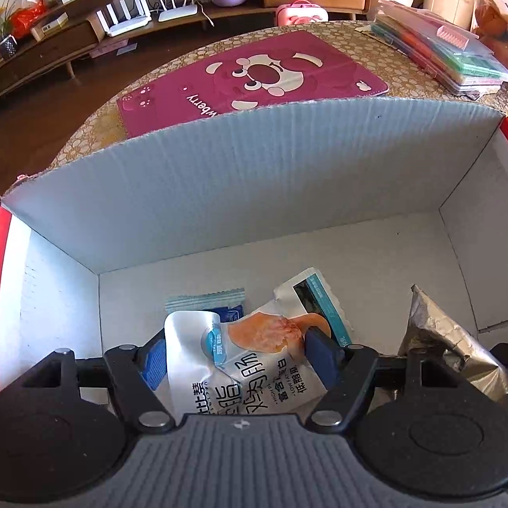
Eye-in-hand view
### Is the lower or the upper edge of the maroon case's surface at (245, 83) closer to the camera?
The lower edge.

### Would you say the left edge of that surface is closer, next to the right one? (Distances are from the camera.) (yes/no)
No.

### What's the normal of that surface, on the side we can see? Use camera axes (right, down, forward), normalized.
[-0.09, -0.37, -0.92]

